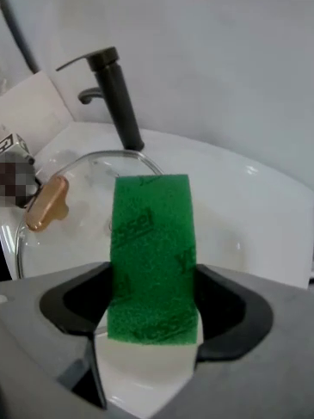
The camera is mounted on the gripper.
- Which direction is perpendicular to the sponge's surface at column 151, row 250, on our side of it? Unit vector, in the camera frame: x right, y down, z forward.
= (-0.04, -0.27, -0.96)
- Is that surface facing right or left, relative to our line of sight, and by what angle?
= Left by 4°.
